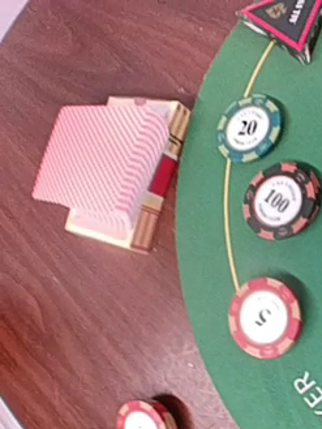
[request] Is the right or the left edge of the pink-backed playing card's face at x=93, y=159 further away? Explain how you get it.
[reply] Normal (right, down, forward): x=-0.61, y=-0.20, z=-0.77
Result: The left edge.
